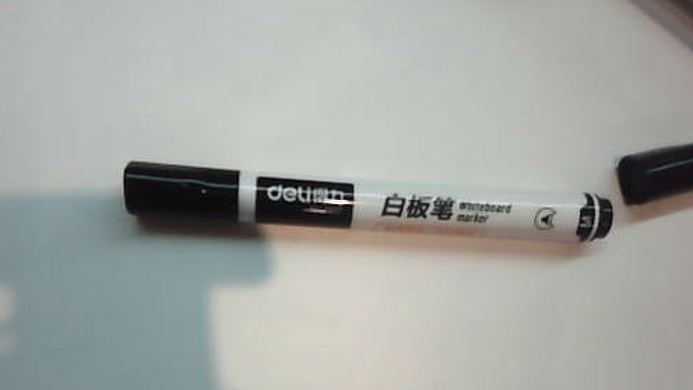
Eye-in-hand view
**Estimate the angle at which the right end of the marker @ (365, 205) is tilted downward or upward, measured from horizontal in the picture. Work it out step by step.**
Ends: right (611, 224); left (124, 187)
Result: Downward by 4 deg

